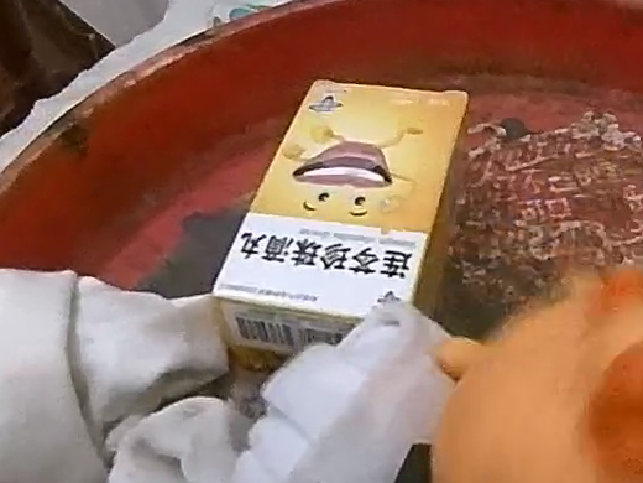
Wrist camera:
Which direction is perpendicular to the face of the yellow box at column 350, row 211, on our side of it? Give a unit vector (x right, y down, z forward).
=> x=-0.16, y=-0.66, z=-0.74
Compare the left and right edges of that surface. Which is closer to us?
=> right
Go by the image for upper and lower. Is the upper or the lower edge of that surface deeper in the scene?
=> upper
